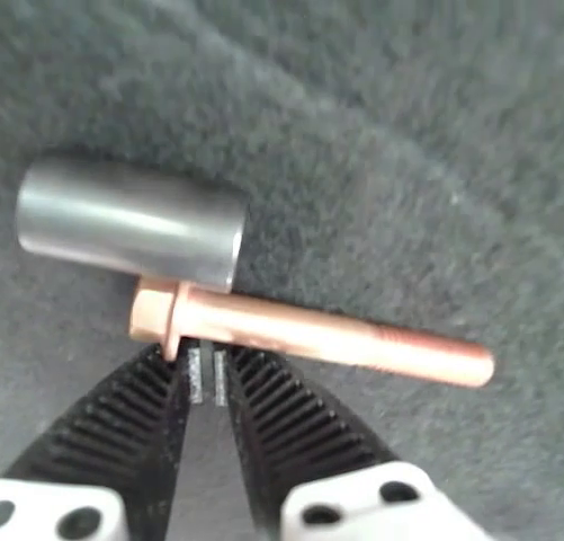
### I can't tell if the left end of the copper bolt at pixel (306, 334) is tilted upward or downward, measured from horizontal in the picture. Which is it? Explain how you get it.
Ends: left (133, 301); right (493, 369)
Result: upward

